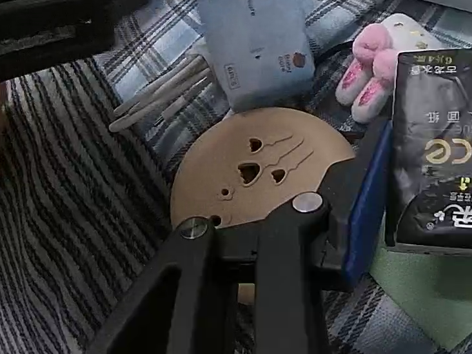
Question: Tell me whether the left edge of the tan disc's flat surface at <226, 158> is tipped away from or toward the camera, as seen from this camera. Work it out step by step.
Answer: Normal (right, down, forward): x=-0.40, y=-0.43, z=-0.81
Result: away from the camera

